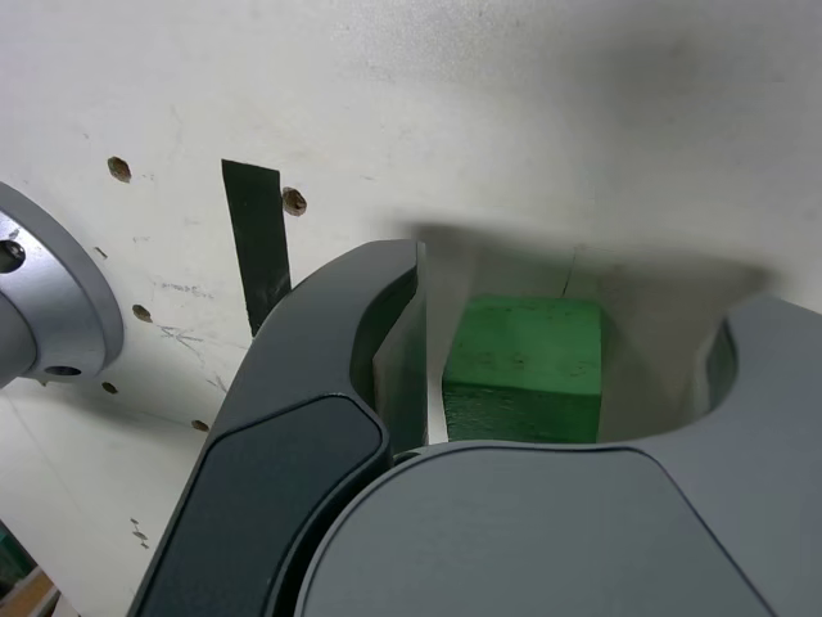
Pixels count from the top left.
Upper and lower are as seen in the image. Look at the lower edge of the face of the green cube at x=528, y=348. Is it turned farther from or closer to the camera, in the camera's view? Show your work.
Normal (right, down, forward): (-0.11, -0.81, -0.58)
Result: Closer to the camera.
